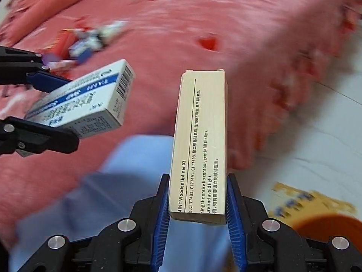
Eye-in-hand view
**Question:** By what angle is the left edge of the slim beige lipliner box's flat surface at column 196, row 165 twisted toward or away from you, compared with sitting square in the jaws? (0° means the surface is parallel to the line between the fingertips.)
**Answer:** 7° away

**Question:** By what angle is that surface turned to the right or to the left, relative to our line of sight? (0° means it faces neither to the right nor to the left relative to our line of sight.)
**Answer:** 7° left

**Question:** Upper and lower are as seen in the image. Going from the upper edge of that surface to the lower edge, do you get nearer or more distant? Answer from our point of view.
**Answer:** nearer

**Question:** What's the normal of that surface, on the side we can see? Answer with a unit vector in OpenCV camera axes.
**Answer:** [-0.17, -0.51, -0.84]

